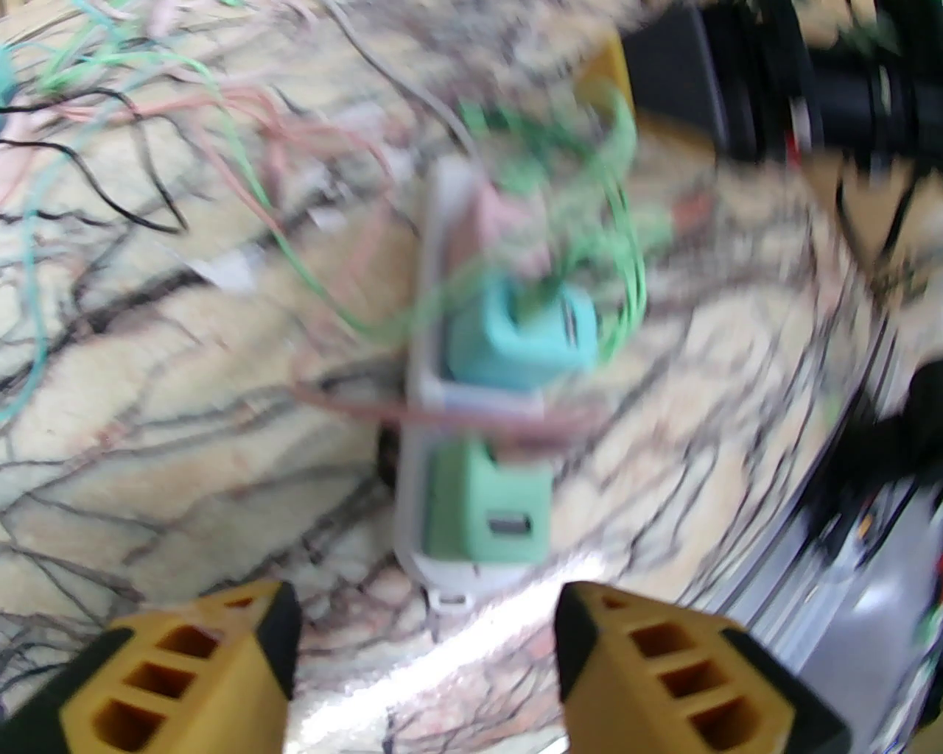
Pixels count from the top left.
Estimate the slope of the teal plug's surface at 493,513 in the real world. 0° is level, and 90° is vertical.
1 degree
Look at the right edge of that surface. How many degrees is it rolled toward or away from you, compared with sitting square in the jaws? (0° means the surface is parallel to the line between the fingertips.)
12 degrees away
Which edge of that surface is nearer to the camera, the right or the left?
Left
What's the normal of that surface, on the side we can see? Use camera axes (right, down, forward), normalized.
(0.33, -0.29, -0.90)
